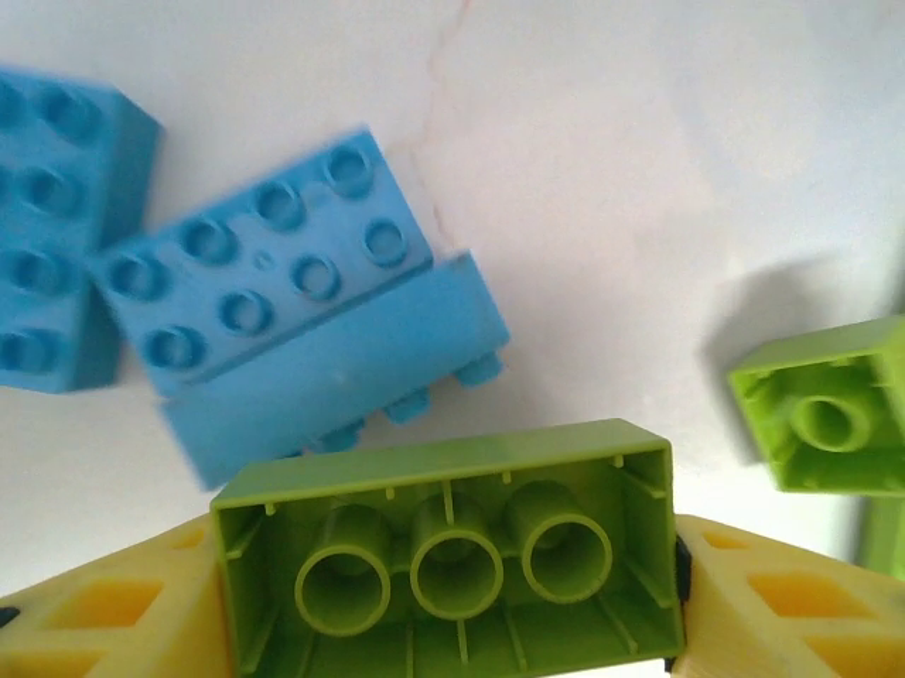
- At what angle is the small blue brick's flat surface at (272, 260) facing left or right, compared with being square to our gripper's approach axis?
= 5° right
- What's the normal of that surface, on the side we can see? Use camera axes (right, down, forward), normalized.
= [0.06, 0.01, -1.00]
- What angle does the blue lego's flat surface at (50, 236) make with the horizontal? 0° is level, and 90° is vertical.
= 1°
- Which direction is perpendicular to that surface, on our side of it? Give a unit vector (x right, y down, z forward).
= [0.04, 0.01, -1.00]
